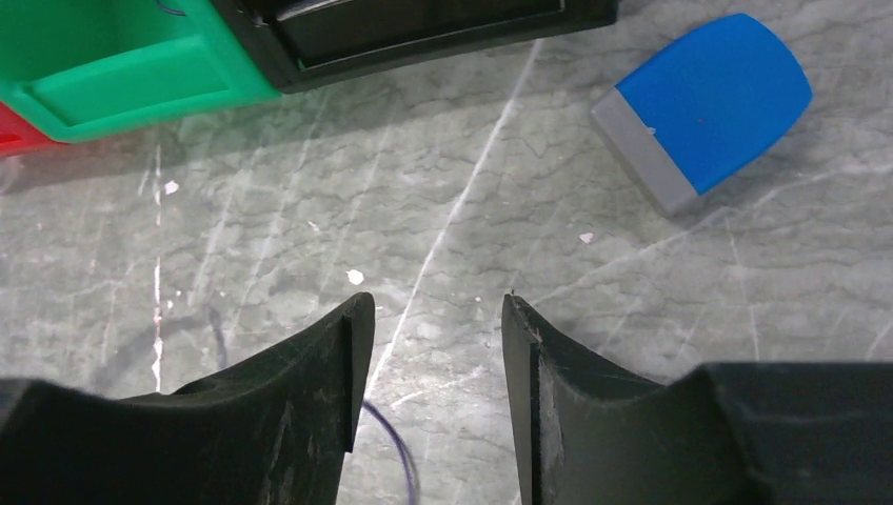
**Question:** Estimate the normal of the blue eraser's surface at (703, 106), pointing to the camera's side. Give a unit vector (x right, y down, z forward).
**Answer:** (-0.28, 0.05, -0.96)

